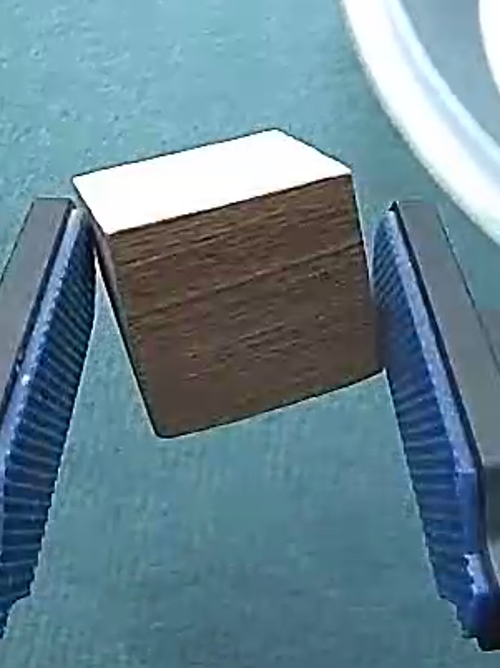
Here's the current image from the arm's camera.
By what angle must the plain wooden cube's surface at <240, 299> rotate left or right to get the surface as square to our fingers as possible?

turn it left by 14°

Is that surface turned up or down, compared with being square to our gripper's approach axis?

up

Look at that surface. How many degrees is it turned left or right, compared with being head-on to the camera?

right by 15°

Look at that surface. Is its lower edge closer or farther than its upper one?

farther

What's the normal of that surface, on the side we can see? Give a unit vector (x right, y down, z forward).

(0.25, 0.41, -0.88)

